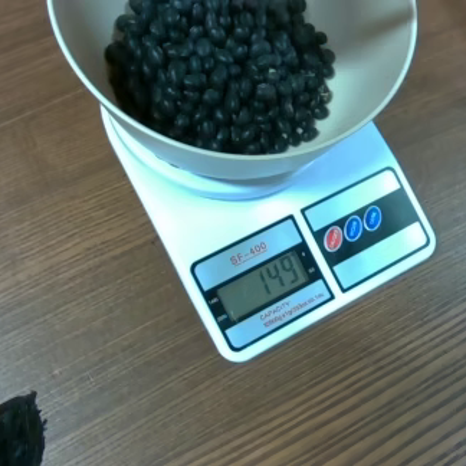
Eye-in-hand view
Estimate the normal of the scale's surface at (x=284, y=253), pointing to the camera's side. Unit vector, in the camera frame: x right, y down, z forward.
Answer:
(0.11, -0.18, -0.98)
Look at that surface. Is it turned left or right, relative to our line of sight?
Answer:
Right
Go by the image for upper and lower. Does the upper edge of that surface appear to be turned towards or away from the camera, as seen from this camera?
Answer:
Away
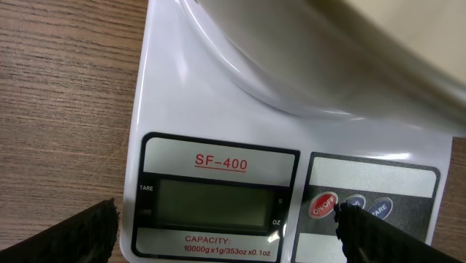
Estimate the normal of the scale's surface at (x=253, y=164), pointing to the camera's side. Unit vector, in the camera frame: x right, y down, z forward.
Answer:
(0.11, 0.08, -0.99)
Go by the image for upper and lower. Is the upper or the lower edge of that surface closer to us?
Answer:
Upper
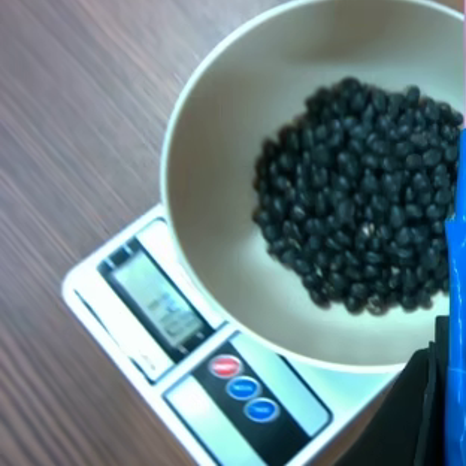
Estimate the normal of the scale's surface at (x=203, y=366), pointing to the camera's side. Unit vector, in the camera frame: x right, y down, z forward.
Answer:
(-0.34, -0.14, -0.93)
